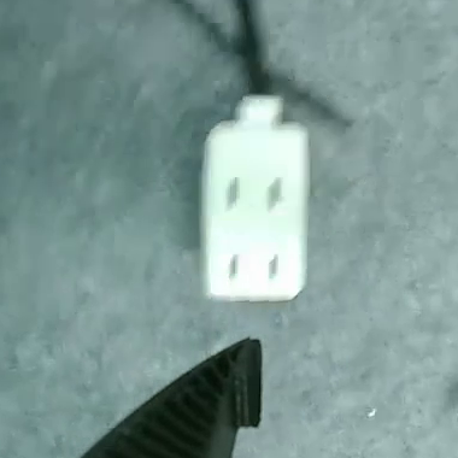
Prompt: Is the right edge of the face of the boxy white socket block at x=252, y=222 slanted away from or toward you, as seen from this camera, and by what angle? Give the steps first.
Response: Normal (right, down, forward): x=-0.10, y=0.18, z=-0.98
Result: 4° toward

